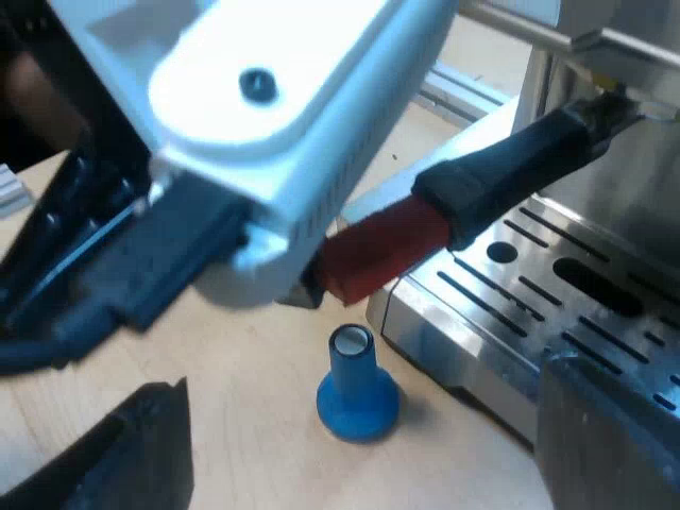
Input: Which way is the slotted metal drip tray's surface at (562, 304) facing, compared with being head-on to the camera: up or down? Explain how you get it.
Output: Normal (right, down, forward): x=-0.09, y=-0.68, z=-0.73
Result: Up.
